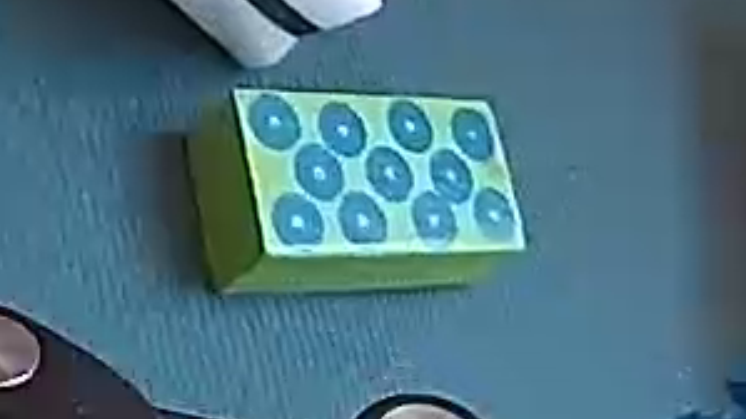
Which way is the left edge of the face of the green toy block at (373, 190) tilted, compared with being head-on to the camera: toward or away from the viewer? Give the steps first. Normal (right, down, forward): (0.62, -0.40, -0.67)
Result: Toward the viewer.
